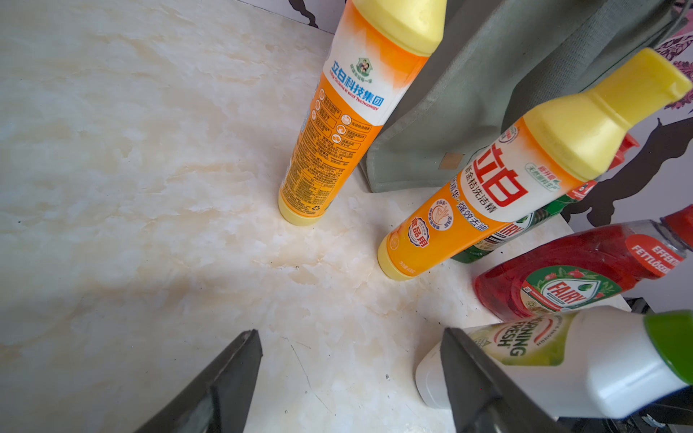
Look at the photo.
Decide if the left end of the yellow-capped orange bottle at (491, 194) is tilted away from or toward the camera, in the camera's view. away
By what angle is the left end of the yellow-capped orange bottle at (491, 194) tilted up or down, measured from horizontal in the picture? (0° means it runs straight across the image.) down by 34°
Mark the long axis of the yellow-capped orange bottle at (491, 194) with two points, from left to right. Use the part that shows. (381, 268) and (676, 68)
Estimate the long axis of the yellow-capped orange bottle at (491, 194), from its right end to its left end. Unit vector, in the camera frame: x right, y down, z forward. (-0.46, 0.50, 0.73)
